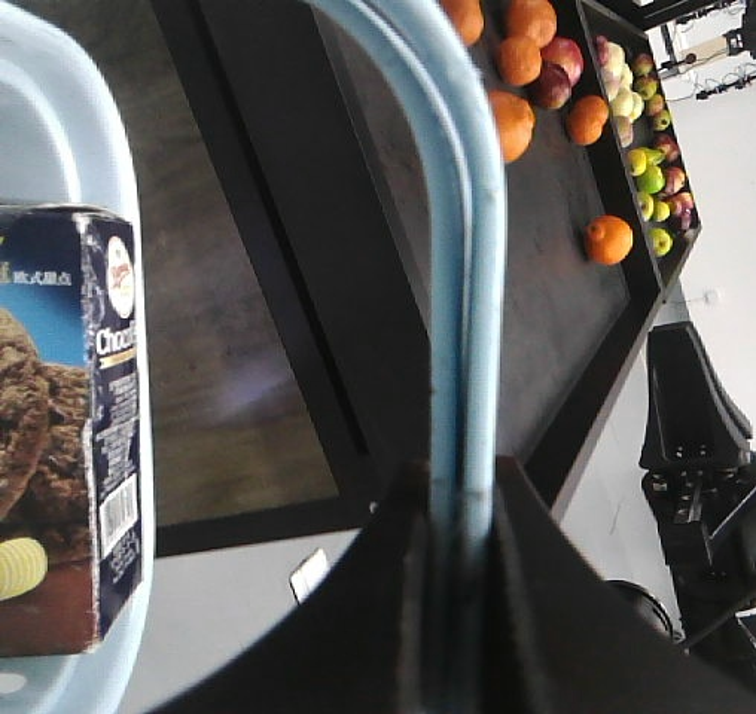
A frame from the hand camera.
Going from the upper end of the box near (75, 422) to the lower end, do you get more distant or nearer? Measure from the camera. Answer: more distant
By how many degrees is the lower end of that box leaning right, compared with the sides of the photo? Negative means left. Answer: 1
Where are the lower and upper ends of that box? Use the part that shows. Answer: (78, 652) and (72, 206)
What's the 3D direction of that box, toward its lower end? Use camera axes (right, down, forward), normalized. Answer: [-0.01, 0.99, 0.12]
